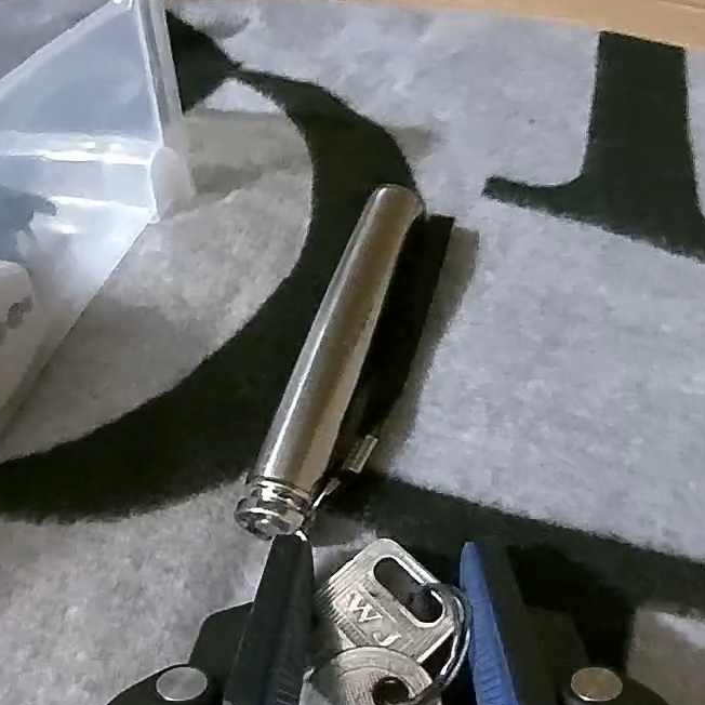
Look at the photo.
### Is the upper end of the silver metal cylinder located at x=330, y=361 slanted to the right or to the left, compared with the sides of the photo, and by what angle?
Right by 21 degrees.

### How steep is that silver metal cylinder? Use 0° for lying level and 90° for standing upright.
3 degrees.

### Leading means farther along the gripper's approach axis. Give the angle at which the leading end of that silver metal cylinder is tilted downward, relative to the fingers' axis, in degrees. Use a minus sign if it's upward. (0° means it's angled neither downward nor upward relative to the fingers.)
-42

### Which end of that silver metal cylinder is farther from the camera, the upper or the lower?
Upper.

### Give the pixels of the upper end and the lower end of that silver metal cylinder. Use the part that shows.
x=399, y=186 and x=264, y=537

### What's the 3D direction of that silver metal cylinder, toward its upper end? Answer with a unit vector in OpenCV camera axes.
x=0.28, y=-0.77, z=0.57

